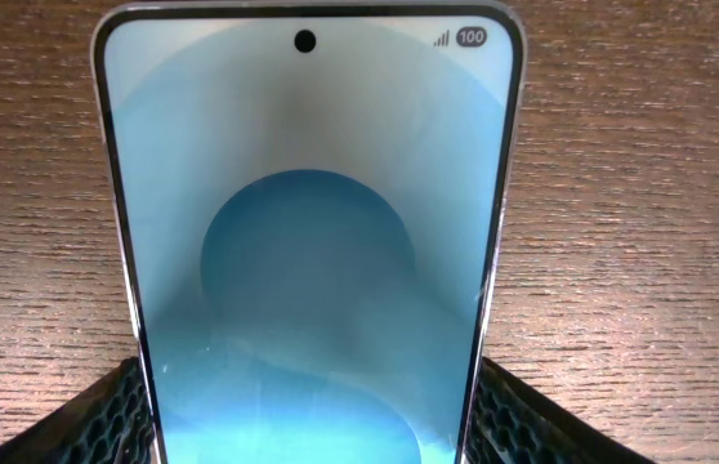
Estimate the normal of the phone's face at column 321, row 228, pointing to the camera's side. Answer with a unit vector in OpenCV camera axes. x=0.09, y=0.33, z=-0.94
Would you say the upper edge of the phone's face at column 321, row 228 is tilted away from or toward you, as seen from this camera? Toward me.
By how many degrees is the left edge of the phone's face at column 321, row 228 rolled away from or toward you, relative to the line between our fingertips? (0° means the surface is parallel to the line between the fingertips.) Away from me by 1°.
